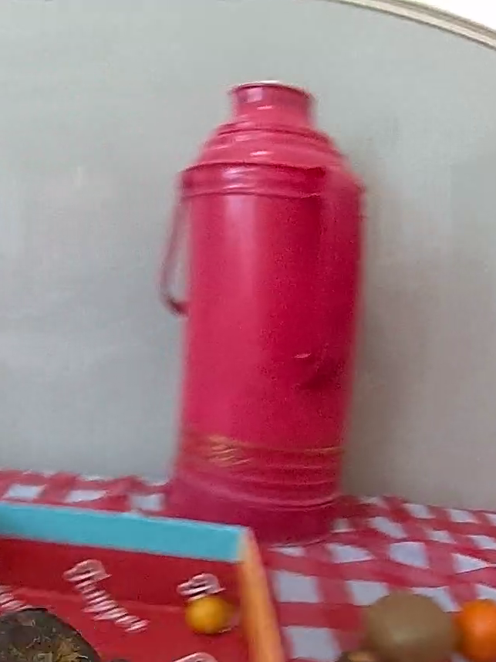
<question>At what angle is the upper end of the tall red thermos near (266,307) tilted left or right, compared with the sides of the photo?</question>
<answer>4 deg right</answer>
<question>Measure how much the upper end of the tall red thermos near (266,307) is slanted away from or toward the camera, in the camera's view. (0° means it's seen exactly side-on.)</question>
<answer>3 deg toward</answer>
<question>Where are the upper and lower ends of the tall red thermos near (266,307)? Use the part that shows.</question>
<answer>(268,82) and (239,535)</answer>
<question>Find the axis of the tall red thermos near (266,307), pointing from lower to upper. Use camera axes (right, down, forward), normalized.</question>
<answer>[0.10, -0.99, -0.08]</answer>
